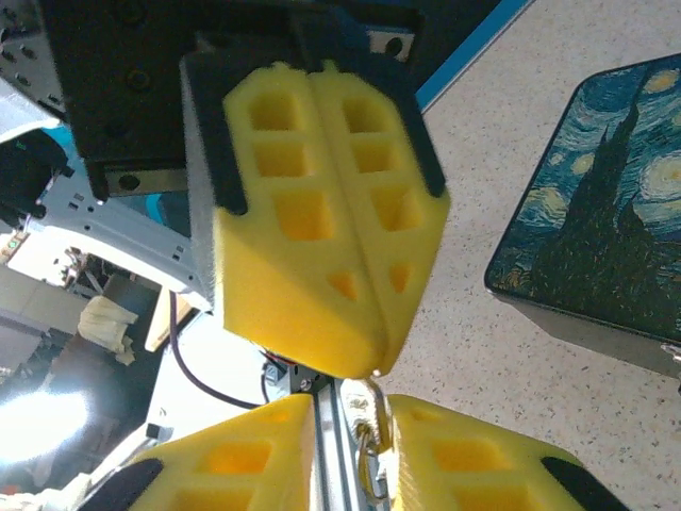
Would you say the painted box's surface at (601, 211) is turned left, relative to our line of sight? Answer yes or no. yes
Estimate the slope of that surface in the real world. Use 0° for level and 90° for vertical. 0 degrees
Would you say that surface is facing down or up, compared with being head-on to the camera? up
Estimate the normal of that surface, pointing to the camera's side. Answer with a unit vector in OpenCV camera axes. x=-0.73, y=-0.47, z=-0.49
